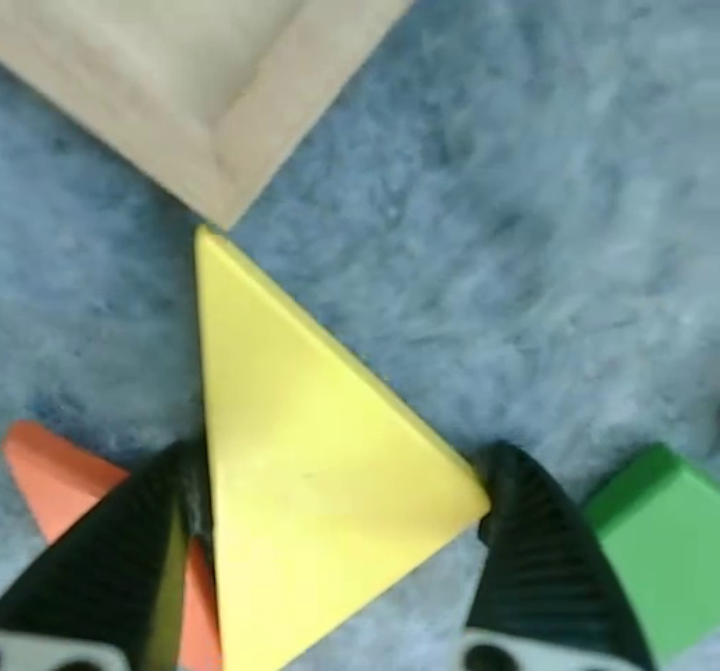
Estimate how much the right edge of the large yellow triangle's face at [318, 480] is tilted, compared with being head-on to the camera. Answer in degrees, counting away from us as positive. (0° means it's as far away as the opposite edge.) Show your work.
Normal (right, down, forward): x=0.06, y=0.42, z=-0.91
Result: 0

